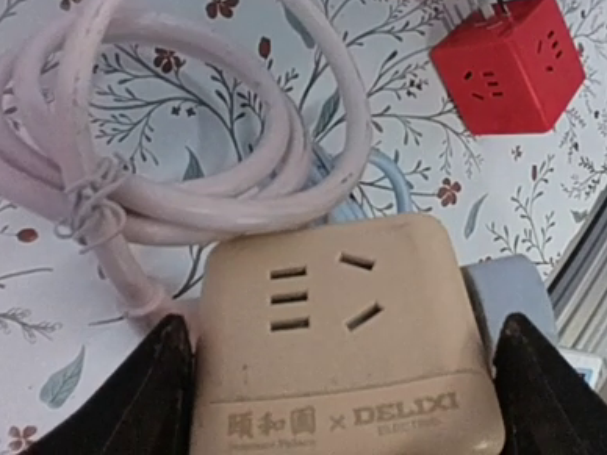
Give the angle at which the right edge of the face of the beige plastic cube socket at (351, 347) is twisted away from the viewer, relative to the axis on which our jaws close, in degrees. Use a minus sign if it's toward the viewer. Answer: -6
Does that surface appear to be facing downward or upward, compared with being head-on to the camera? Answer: Upward
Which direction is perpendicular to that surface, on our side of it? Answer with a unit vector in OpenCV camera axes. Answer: [-0.16, -0.60, -0.79]
